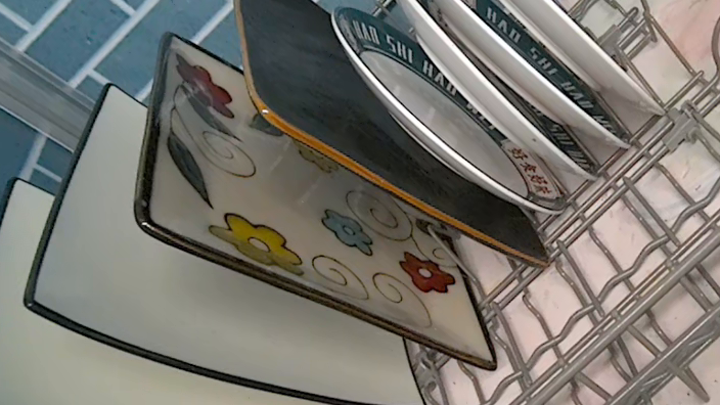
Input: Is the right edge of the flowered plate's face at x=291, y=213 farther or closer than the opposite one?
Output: Farther
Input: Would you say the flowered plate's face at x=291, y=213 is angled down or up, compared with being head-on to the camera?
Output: Up
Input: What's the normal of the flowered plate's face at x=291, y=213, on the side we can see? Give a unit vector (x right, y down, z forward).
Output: (0.57, -0.71, -0.41)
